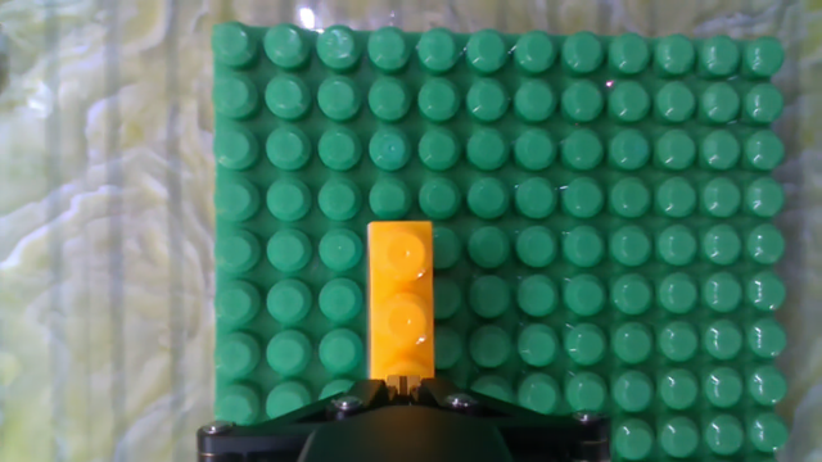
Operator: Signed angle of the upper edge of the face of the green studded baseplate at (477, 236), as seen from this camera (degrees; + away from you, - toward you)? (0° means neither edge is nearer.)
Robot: 0
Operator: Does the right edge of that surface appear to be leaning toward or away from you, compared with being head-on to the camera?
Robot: Away.
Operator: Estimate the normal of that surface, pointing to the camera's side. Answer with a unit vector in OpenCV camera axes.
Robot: [0.08, -0.01, -1.00]
